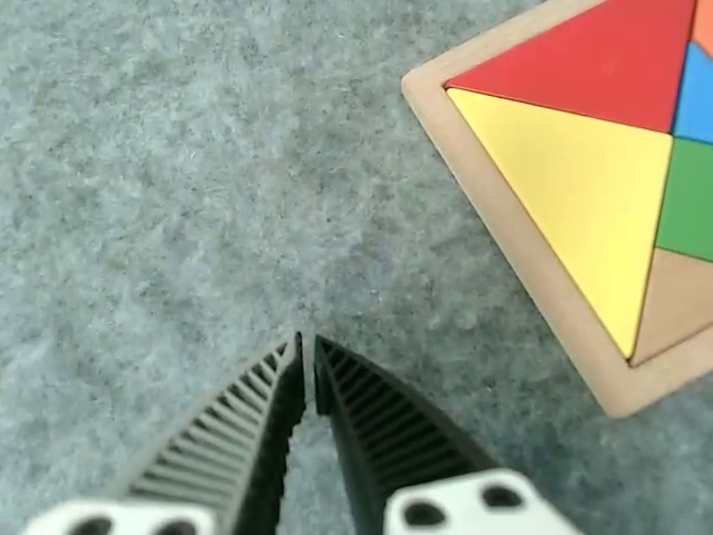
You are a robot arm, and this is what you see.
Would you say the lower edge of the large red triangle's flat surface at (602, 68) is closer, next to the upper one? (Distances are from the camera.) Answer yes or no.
Yes.
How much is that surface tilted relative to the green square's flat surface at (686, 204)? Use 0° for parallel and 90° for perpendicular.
1°.
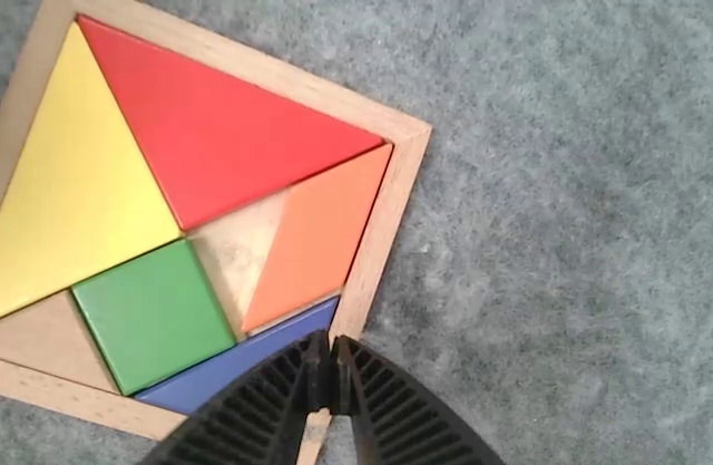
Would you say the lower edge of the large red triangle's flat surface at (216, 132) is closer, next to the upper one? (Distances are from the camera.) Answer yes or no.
Yes.
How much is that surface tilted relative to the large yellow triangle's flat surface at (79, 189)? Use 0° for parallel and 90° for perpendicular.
1°.
